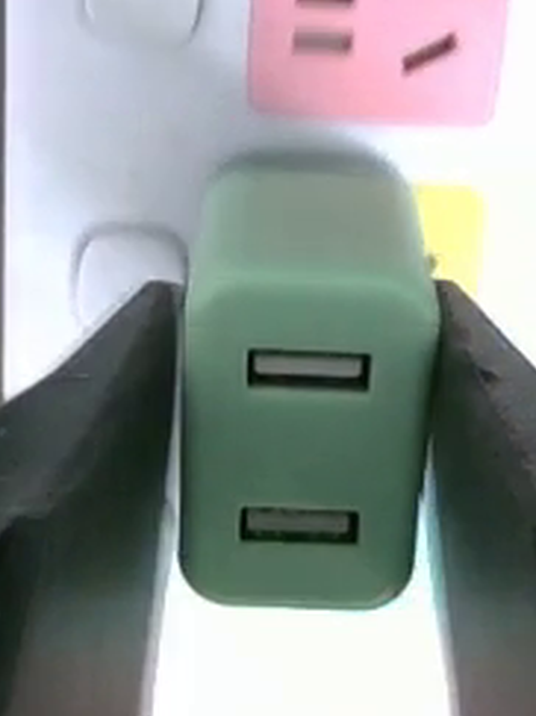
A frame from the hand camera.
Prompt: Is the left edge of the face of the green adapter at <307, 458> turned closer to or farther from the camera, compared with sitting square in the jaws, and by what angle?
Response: 0°

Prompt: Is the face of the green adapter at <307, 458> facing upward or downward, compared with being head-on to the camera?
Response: downward

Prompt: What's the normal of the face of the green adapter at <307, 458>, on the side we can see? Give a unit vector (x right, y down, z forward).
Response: [-0.04, 0.43, -0.90]

